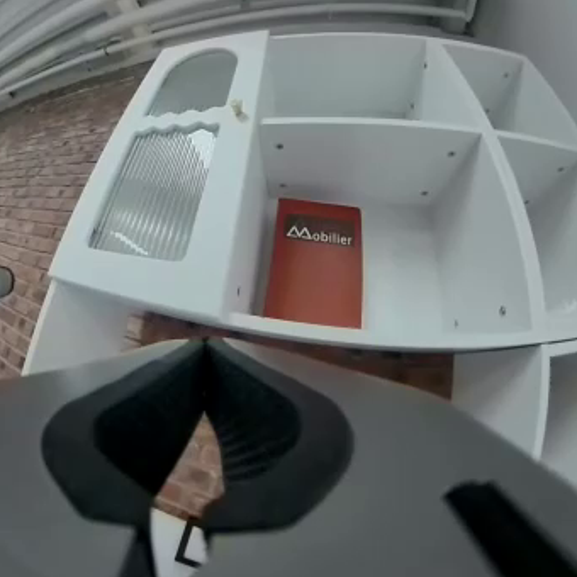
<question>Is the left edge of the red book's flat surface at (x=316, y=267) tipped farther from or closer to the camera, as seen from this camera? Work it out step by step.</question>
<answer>Normal (right, down, forward): x=0.14, y=-0.19, z=-0.97
Result: closer to the camera</answer>
